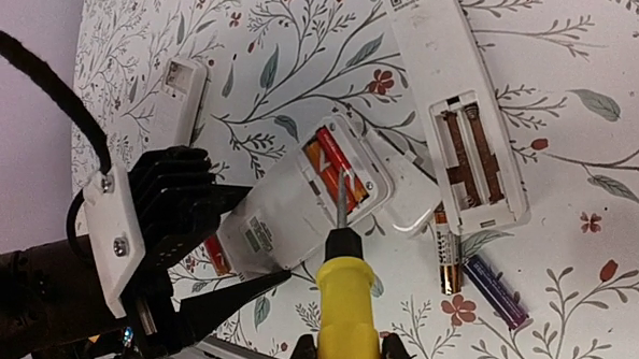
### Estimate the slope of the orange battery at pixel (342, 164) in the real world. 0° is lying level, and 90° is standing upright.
2 deg

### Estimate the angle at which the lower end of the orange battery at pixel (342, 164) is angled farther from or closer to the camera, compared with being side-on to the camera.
closer by 17 deg

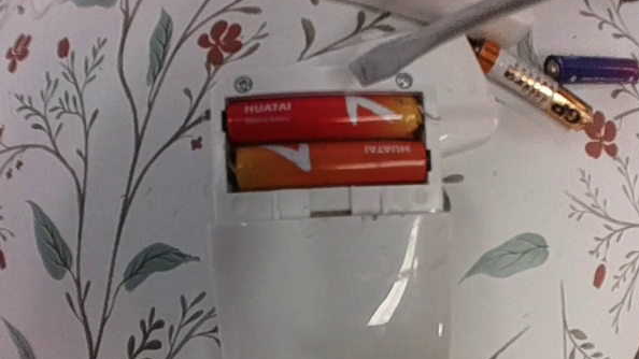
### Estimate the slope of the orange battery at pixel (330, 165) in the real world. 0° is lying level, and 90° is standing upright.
3 deg

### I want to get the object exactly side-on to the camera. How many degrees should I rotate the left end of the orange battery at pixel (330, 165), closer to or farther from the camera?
turn it farther from the camera by 4 deg

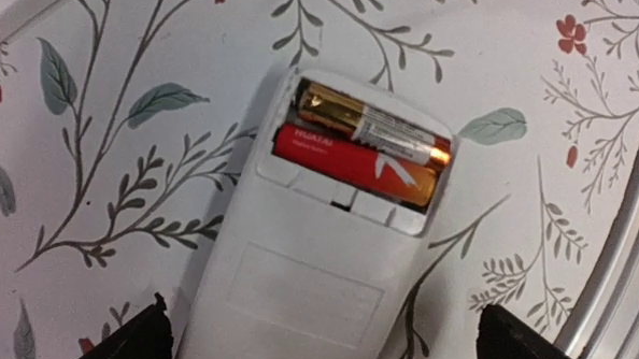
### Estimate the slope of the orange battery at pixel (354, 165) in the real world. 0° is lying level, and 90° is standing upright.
1 deg

